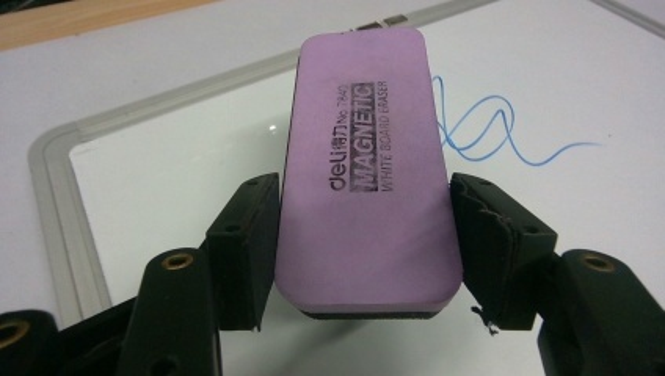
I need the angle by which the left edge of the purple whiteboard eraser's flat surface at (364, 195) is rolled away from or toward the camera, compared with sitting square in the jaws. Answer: 4 degrees away
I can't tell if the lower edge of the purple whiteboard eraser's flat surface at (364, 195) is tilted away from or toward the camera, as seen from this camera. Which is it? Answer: toward
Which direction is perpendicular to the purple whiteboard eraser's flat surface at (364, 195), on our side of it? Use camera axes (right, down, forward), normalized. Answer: (-0.06, -0.47, -0.88)
